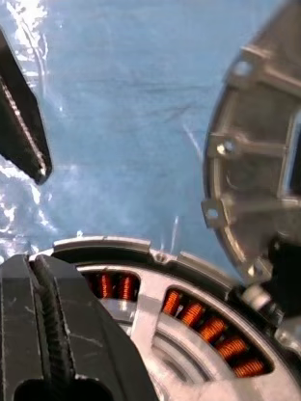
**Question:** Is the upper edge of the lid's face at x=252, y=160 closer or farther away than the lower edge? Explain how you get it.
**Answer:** Normal (right, down, forward): (-0.29, 0.25, -0.92)
Result: closer

